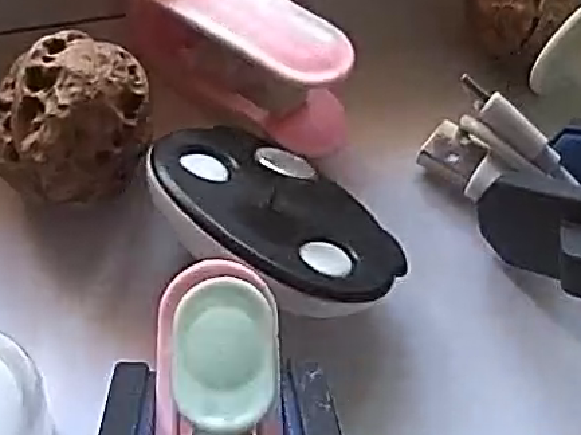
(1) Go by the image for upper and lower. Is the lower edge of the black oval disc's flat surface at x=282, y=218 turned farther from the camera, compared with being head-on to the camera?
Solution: no
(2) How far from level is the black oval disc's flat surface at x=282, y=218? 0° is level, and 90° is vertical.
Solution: 20 degrees
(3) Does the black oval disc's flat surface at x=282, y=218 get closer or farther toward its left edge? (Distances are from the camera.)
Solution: closer
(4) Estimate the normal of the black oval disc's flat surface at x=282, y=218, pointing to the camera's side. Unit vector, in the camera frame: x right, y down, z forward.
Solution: x=0.34, y=-0.75, z=-0.57
